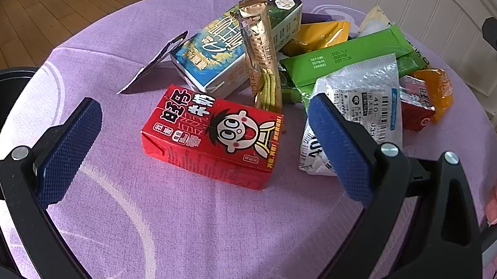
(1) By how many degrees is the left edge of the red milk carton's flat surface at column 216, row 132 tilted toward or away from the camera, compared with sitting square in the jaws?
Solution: toward the camera by 3°
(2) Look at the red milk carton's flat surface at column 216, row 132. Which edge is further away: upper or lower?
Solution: the upper edge
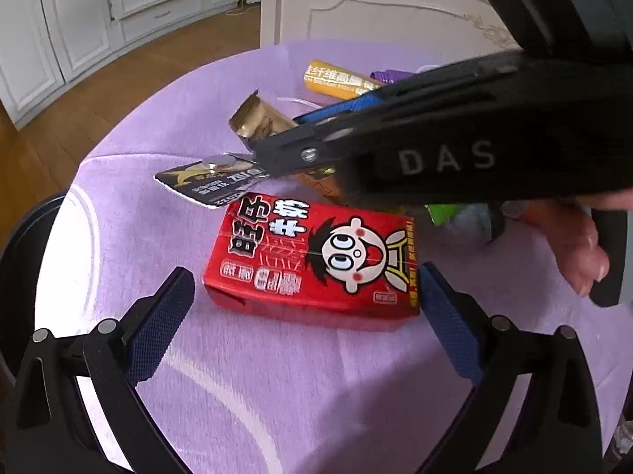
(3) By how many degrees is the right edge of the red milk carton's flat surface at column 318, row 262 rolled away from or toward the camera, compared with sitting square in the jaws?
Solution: away from the camera by 3°
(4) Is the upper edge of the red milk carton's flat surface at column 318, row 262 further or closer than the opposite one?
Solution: further
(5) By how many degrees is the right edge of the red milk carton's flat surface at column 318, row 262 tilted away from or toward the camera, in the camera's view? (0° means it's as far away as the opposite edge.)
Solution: away from the camera by 7°
